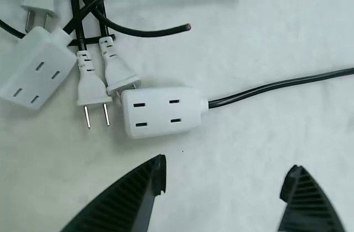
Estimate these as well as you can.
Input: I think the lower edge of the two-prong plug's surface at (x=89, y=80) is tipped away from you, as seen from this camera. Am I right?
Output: nope
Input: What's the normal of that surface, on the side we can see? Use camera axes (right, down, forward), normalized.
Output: [0.11, -0.12, -0.99]
